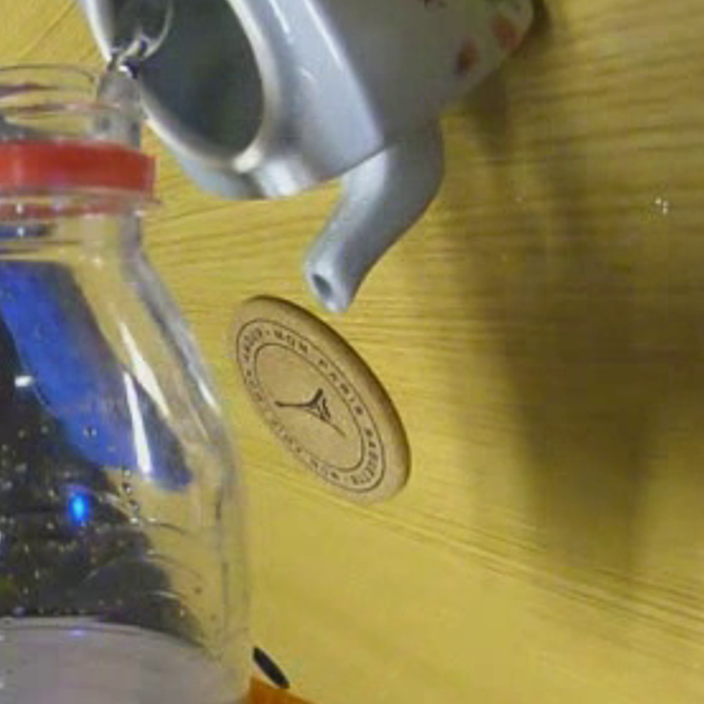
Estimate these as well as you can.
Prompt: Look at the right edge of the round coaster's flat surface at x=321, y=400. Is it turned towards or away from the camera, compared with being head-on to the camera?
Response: Towards.

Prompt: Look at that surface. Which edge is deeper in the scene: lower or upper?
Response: Lower.

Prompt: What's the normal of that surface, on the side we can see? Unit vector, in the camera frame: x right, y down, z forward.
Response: [-0.68, 0.53, -0.50]

